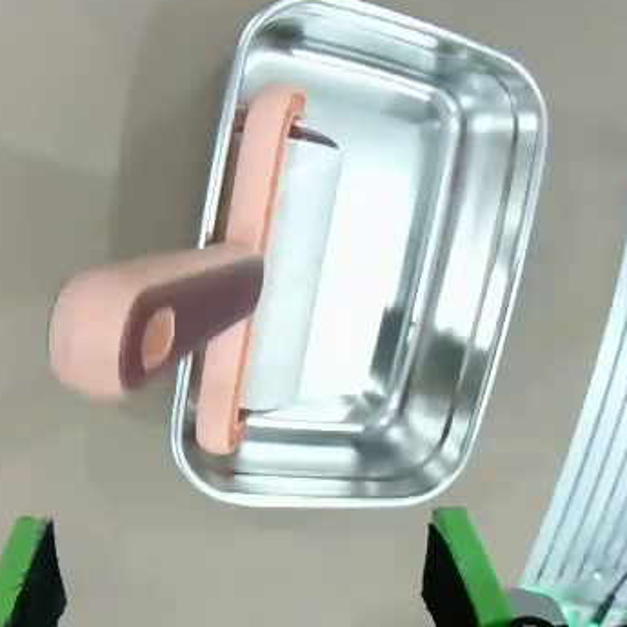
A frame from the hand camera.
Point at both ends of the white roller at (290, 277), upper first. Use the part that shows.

(314, 142) and (265, 413)

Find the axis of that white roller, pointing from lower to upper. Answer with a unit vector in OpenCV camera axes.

x=0.19, y=-0.97, z=-0.16

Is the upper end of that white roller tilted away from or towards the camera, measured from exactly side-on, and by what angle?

7° towards the camera

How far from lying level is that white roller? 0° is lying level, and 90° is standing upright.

1°

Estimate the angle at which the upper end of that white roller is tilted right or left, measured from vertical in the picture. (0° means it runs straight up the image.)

10° right

